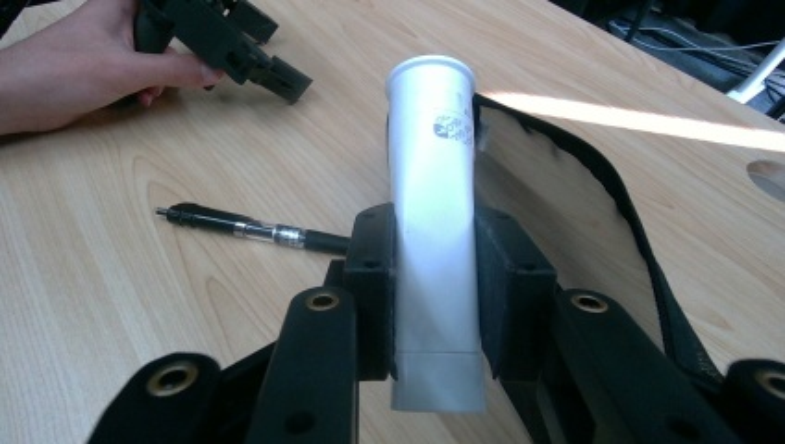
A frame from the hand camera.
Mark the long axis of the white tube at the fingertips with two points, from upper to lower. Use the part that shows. [424, 56] and [443, 412]
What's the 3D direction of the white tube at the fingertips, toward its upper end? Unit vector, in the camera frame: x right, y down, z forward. [-0.02, -0.96, 0.29]
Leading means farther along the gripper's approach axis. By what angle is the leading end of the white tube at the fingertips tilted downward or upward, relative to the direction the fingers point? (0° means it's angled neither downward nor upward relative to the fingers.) Upward by 55 deg
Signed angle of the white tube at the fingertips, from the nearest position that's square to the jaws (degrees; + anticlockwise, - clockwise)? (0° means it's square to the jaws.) 2
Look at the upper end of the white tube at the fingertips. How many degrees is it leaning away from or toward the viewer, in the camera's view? Away from the viewer by 18 deg
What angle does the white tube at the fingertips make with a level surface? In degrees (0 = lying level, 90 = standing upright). 20 deg
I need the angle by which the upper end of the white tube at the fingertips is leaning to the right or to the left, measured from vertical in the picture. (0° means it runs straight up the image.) To the left by 3 deg
